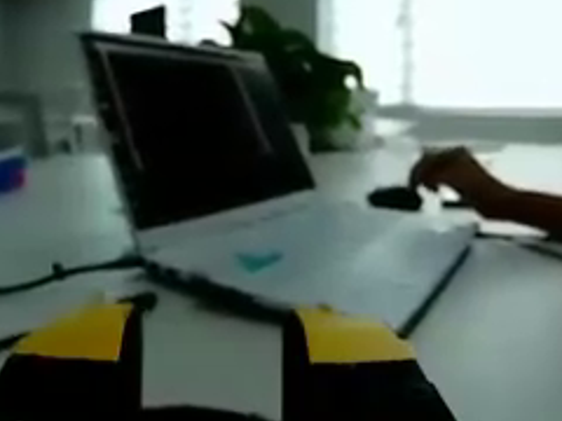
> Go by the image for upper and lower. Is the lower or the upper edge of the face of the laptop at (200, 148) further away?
the upper edge
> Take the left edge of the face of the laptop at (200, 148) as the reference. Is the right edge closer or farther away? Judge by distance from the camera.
farther away
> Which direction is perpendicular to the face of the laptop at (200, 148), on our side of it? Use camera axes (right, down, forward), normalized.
(0.77, -0.34, -0.55)
